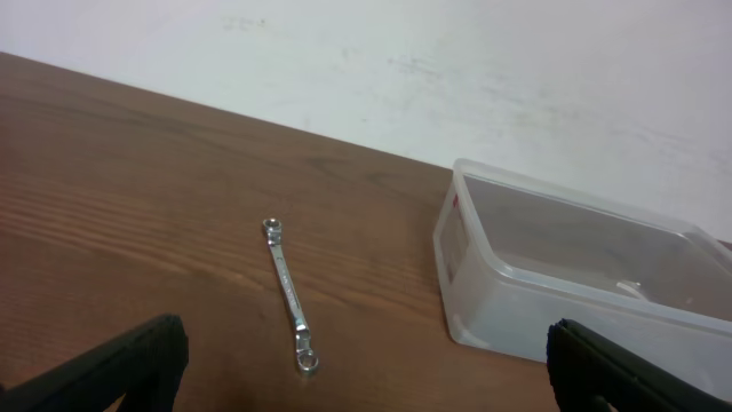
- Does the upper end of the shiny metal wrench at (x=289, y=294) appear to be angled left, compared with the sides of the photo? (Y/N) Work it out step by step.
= Ends: upper (x=267, y=219); lower (x=313, y=373)
Result: Y
